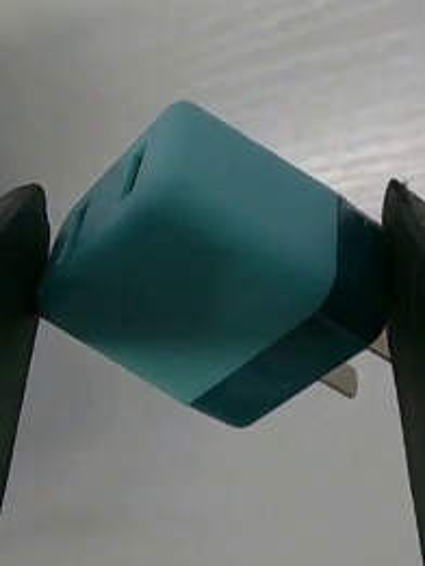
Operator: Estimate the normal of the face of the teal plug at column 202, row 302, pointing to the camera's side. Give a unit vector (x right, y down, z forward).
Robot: x=-0.14, y=0.66, z=-0.74
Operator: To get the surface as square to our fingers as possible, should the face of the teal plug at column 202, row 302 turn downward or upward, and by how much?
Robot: Turn it down by 21 degrees
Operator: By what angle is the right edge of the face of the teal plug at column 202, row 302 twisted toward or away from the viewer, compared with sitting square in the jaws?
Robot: Toward by 6 degrees
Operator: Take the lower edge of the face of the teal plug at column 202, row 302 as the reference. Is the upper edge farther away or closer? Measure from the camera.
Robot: Closer
